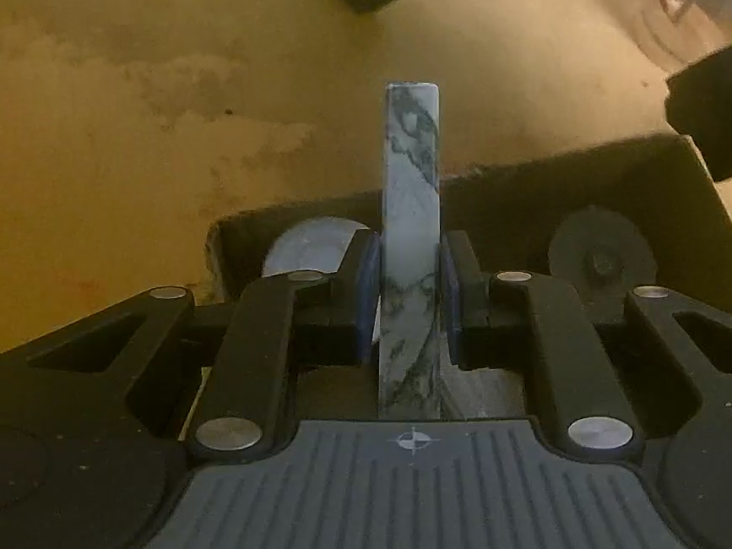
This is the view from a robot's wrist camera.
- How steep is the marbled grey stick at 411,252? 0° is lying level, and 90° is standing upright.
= 21°
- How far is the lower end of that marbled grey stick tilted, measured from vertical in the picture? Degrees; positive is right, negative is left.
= -1
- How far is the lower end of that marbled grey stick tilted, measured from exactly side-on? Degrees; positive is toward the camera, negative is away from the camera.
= -1
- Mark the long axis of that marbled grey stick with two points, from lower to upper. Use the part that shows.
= 408,420 and 414,83
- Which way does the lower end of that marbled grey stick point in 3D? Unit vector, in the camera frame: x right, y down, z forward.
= x=-0.02, y=1.00, z=0.05
